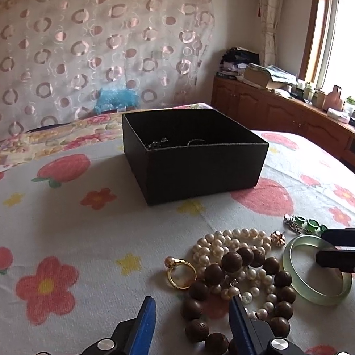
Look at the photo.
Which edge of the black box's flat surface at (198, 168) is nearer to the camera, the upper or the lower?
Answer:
upper
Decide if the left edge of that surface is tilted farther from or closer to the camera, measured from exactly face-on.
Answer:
closer
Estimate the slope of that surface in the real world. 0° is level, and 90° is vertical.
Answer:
90 degrees
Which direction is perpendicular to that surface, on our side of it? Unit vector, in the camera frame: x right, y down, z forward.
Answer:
[0.36, 0.51, -0.78]
